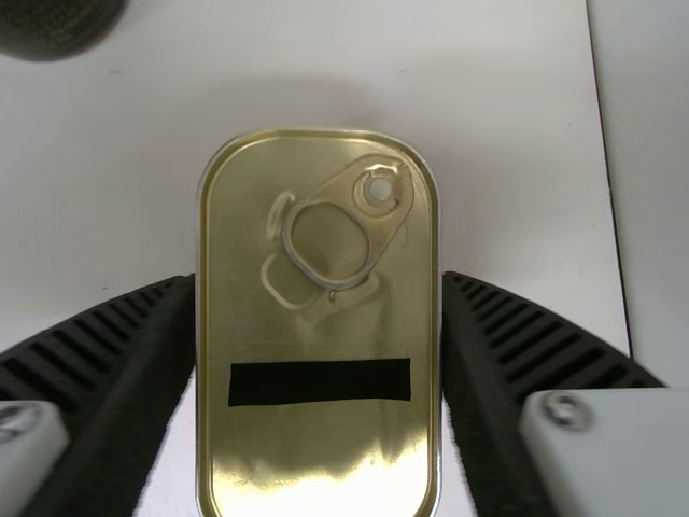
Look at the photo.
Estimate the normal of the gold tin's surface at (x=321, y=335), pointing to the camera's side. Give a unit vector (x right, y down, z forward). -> x=0.03, y=-0.02, z=-1.00
